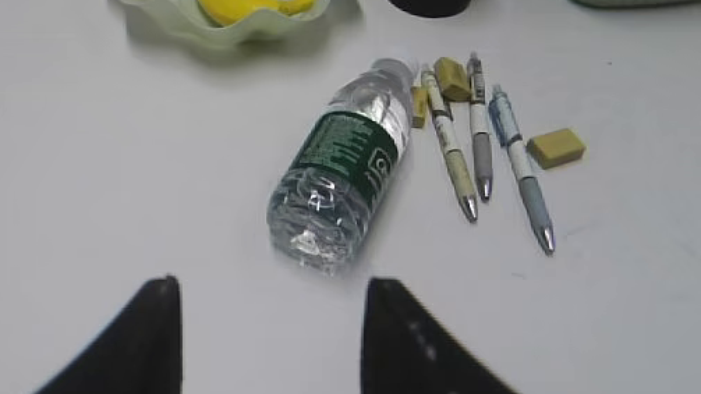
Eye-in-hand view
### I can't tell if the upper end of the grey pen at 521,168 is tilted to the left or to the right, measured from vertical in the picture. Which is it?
to the left

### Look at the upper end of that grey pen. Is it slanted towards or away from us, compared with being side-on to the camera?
away from us

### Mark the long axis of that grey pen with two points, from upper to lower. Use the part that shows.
492,86 and 552,253

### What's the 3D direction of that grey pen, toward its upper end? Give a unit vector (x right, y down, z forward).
[-0.09, -0.78, 0.62]

